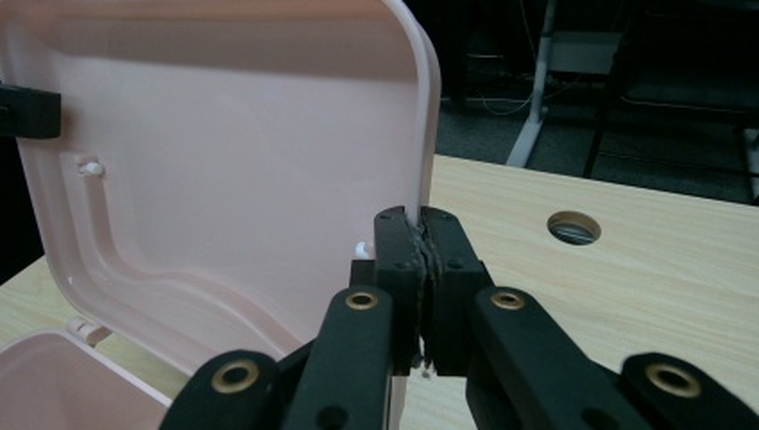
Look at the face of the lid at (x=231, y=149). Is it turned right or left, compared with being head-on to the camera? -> Left
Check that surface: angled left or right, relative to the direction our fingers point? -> Left
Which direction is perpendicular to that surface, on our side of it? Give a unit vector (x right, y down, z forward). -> [-0.37, 0.24, -0.90]
